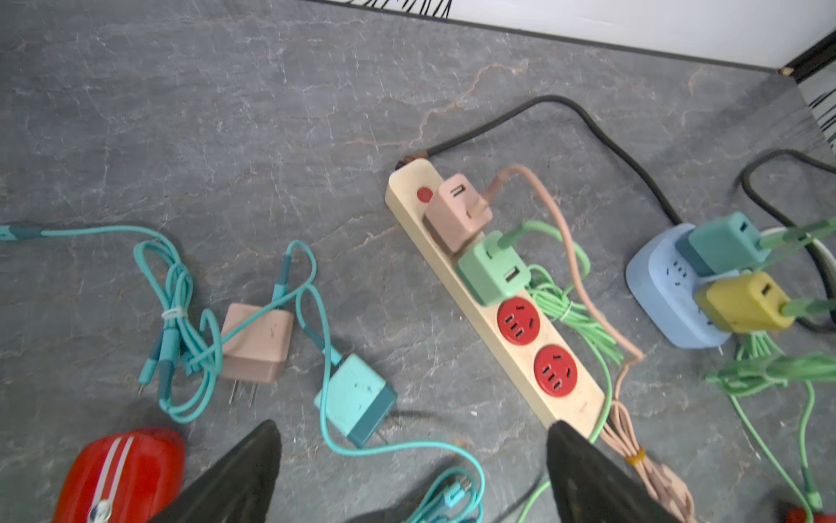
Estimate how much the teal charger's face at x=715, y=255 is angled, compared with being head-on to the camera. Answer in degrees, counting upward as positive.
-30
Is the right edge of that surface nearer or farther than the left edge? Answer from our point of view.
Nearer
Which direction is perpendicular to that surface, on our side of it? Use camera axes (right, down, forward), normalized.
[-0.81, 0.49, -0.34]
